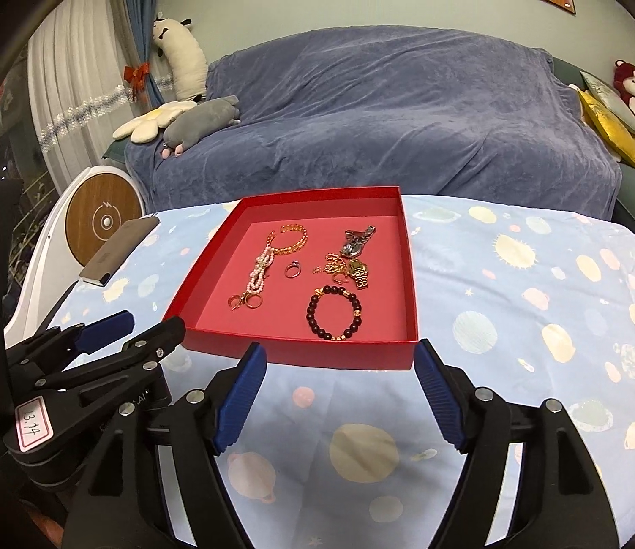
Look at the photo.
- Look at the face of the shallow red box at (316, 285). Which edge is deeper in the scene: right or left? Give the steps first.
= Normal (right, down, forward): [-0.18, -0.70, -0.70]
Result: The left edge
